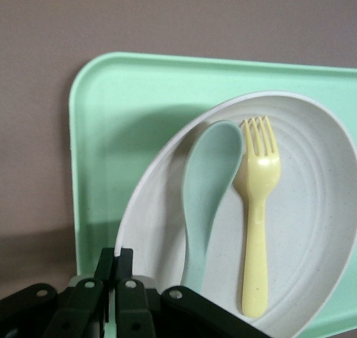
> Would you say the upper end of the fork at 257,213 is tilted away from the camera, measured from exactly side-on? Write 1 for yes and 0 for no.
0
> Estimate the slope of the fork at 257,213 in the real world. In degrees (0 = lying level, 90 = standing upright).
4 degrees
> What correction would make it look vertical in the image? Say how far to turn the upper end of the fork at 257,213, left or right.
turn it 2 degrees left
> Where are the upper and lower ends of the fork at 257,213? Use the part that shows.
260,116 and 254,317
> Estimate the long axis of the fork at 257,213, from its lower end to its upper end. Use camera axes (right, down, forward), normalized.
(-0.05, -0.97, -0.26)
